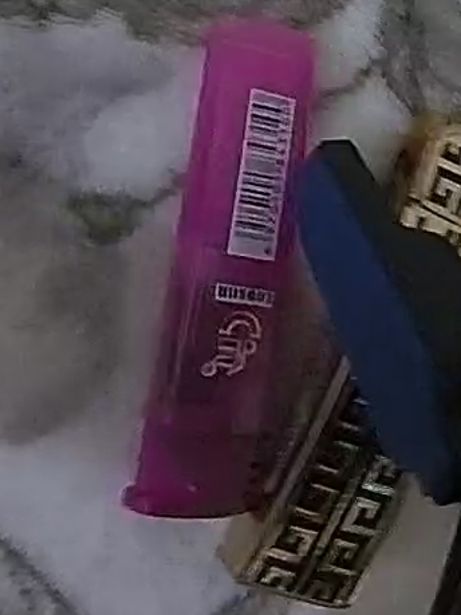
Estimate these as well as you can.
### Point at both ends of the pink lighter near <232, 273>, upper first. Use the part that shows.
<266, 22> and <184, 520>

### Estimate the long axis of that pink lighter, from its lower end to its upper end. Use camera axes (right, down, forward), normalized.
[0.15, -0.99, 0.01]

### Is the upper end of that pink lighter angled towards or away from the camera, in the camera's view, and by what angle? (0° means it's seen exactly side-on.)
Away by 3 degrees

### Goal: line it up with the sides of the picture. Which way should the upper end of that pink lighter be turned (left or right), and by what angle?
Turn it left by 9 degrees

